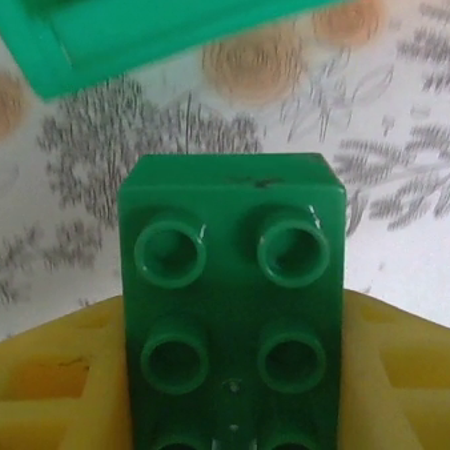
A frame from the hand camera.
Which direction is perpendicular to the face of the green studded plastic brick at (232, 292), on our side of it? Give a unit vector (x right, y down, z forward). [-0.04, 0.33, -0.95]
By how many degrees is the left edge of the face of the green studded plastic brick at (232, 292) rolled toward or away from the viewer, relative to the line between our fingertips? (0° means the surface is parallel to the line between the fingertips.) Away from the viewer by 1°
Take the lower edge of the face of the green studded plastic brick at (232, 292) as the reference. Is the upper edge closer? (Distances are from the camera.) Yes
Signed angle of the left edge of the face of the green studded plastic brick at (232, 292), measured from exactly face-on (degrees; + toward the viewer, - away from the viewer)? -1
